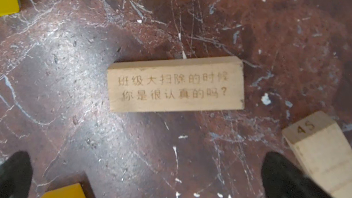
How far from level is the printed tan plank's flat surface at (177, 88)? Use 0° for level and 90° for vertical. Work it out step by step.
Normal (right, down, forward): [-0.01, 0.38, -0.93]
Up: [0.00, 0.38, -0.92]
Result: 0°.
